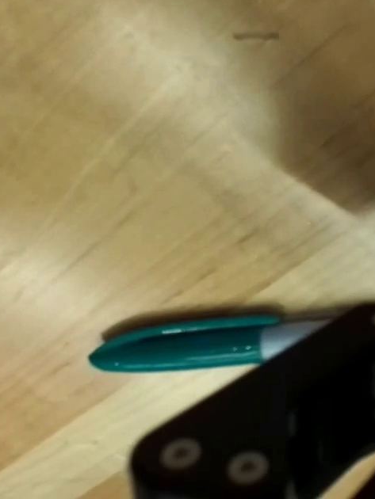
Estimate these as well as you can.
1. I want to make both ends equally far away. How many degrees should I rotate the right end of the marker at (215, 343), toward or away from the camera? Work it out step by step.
Ends: right (328, 330); left (89, 357)
Axis, left to right (right, down, forward): (0.95, -0.10, -0.31)
Result: Turn it away from the camera by 17°.
